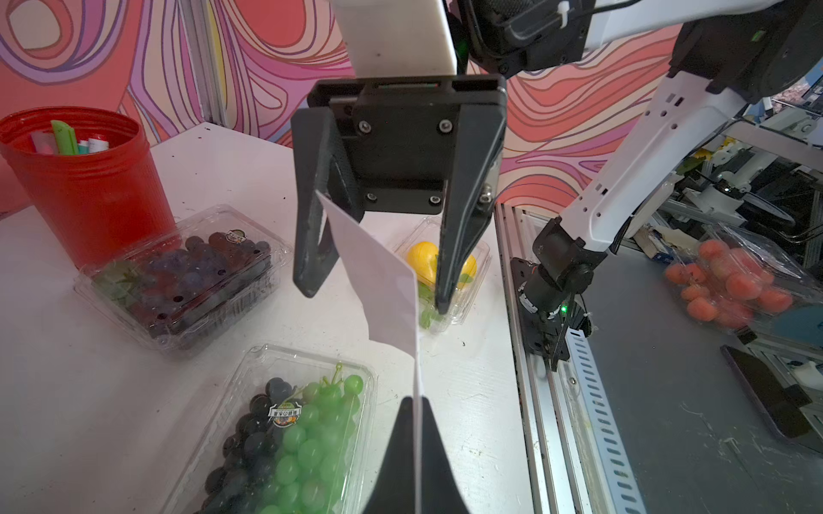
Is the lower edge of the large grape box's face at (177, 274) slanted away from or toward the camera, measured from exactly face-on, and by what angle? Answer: 46 deg toward the camera.
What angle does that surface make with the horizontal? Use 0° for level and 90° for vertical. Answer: 6 deg.
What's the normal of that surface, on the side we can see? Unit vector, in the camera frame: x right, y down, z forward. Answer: (0.14, -0.71, -0.69)
